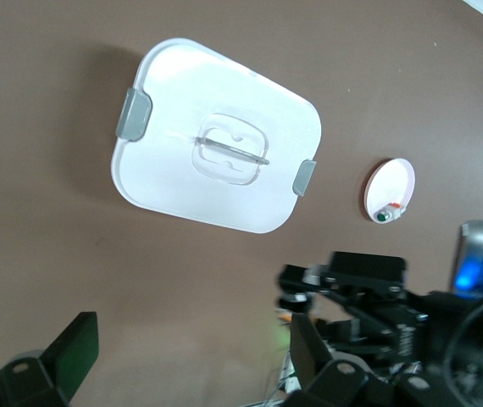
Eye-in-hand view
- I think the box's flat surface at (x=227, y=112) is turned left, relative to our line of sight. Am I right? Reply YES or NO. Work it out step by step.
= Normal (right, down, forward): [0.49, 0.31, -0.82]
Result: NO
